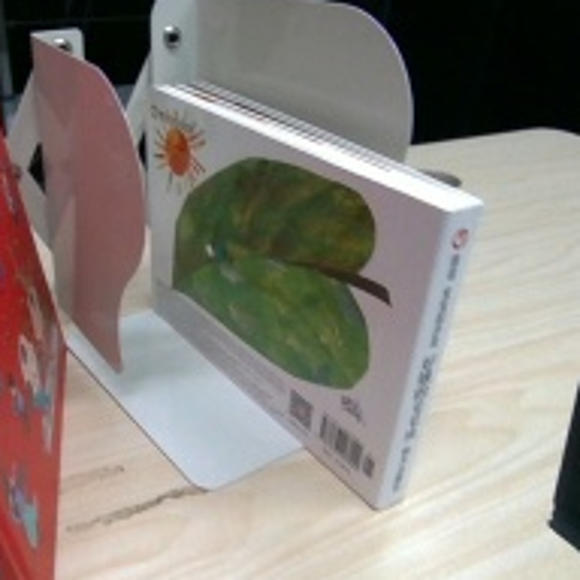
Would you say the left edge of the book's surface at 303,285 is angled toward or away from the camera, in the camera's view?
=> Away from the camera
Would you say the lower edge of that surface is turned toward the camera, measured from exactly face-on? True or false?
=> False
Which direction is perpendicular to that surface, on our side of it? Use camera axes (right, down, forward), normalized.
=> (-0.77, 0.26, -0.58)
